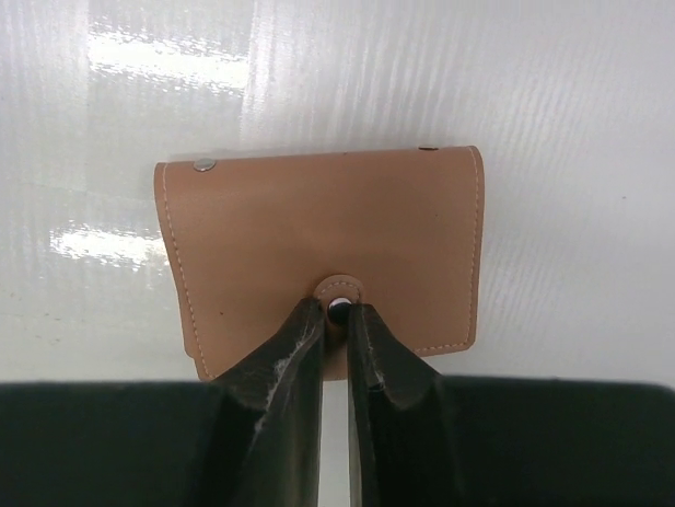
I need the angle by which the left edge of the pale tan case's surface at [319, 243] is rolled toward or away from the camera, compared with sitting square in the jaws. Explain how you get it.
Normal (right, down, forward): [0.12, 0.31, -0.94]
Line between the fingertips: [1.00, 0.01, -0.03]
Result: 8° toward the camera
